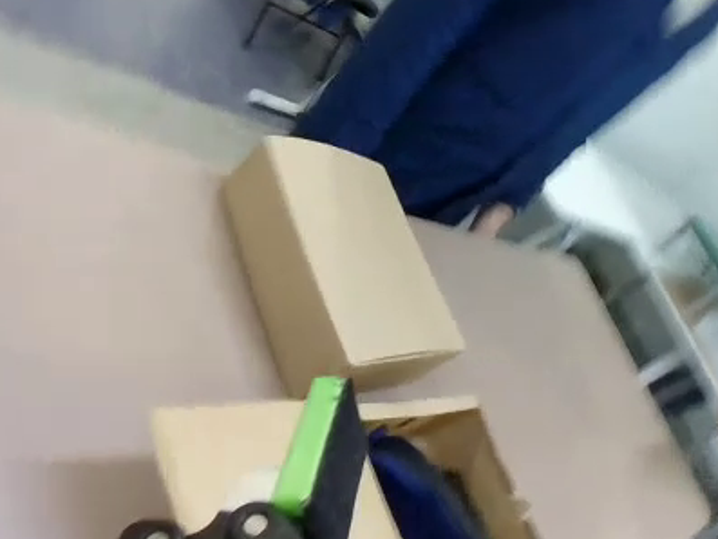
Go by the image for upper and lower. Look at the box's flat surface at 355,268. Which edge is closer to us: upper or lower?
lower
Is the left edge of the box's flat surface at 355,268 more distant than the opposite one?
no
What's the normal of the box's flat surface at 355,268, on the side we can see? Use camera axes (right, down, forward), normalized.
(0.65, -0.49, -0.58)
